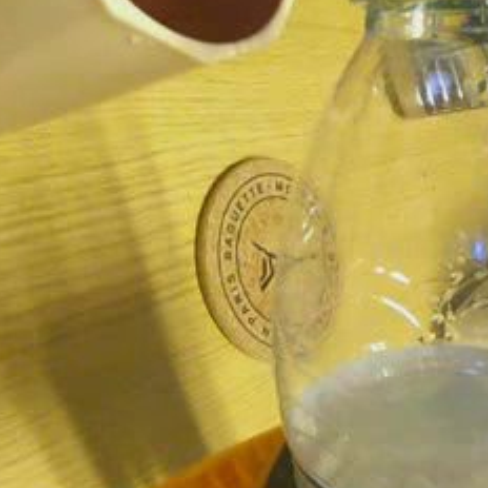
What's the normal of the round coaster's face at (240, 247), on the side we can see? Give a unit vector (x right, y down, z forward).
(0.70, -0.19, -0.69)
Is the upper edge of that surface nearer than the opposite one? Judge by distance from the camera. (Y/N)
N
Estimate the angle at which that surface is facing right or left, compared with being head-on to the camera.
45° right.
